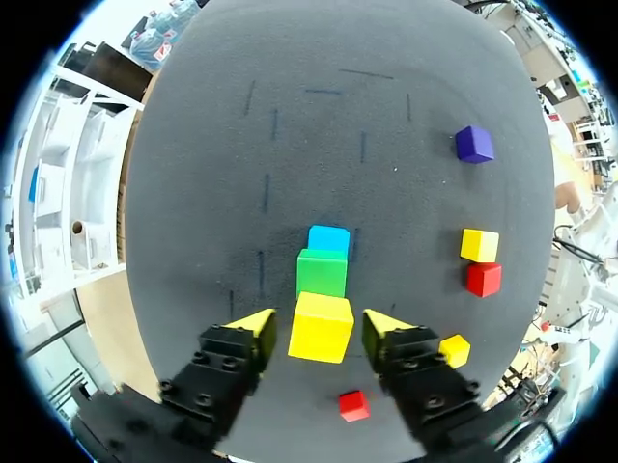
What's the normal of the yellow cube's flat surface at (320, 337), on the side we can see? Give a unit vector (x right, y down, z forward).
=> x=-0.08, y=0.07, z=-0.99
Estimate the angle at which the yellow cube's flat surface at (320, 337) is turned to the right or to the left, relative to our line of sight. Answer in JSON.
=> {"direction": "left", "degrees": 2}
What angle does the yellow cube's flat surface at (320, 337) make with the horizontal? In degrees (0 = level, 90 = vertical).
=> 1°
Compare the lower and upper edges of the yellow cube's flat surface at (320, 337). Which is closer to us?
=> upper
